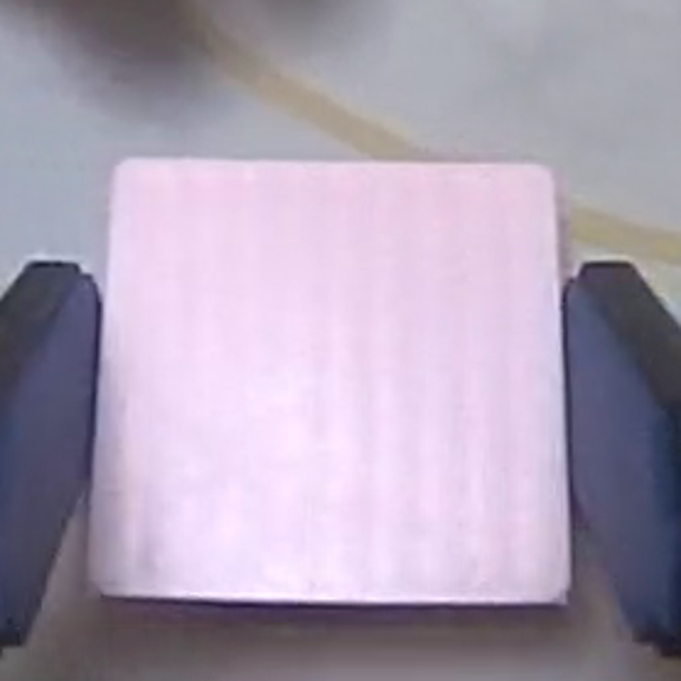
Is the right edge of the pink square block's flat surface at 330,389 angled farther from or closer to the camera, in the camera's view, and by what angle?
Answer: 1 degree farther.
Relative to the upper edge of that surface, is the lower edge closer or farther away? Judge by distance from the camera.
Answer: Closer.
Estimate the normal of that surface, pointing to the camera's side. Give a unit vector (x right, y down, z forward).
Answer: (0.03, -0.18, -0.98)
